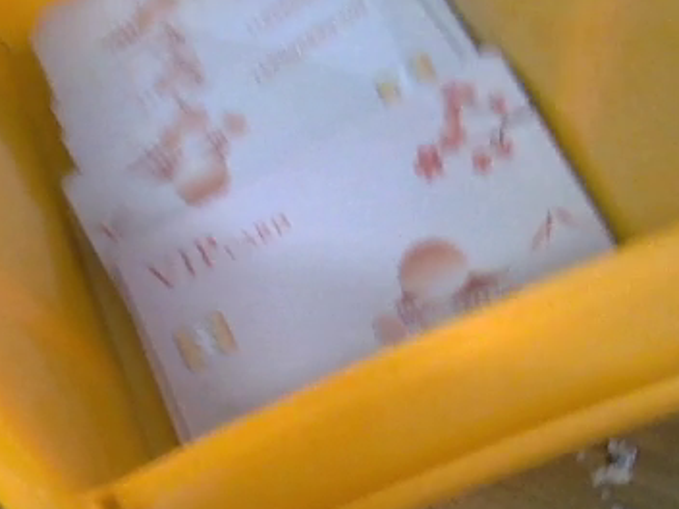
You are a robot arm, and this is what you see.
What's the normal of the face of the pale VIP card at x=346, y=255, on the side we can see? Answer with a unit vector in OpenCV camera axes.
x=-0.15, y=-0.40, z=-0.90
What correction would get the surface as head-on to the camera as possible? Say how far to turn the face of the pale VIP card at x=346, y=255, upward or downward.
Turn it down by 24°.
